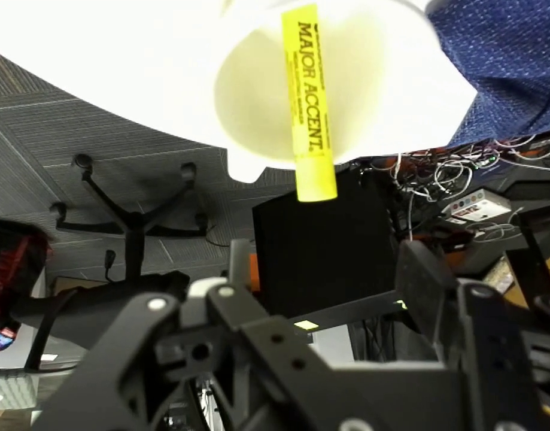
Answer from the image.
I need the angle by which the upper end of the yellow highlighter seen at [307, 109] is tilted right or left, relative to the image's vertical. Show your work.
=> Ends: upper [295, 8]; lower [318, 201]
Result: 7 degrees left
